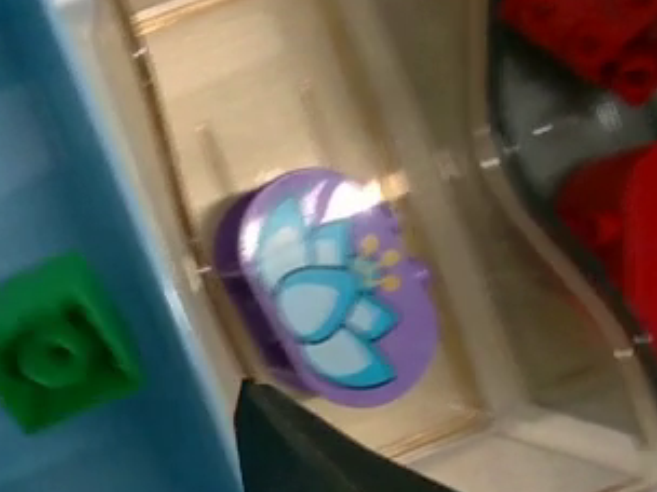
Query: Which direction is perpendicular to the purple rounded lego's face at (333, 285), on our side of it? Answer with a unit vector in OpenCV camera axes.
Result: x=0.34, y=-0.06, z=-0.94
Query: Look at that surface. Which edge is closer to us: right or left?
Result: left
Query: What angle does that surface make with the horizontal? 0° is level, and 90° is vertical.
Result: 2°
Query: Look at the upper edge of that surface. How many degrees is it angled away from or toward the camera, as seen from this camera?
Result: away by 1°
